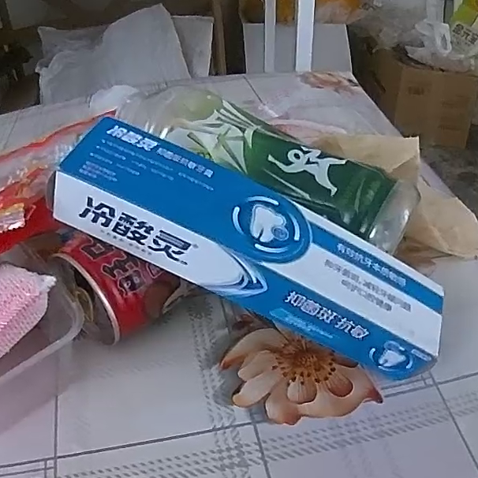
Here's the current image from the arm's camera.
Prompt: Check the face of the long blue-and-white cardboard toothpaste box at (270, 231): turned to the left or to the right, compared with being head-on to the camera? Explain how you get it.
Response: Normal (right, down, forward): [0.31, -0.57, -0.76]
Result: Right

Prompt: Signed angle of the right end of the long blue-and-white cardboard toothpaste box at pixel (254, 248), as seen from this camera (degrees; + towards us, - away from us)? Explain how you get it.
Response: Ends: right (442, 349); left (61, 160)
Axis, left to right (right, down, forward): [0.89, 0.45, 0.03]
Result: -5

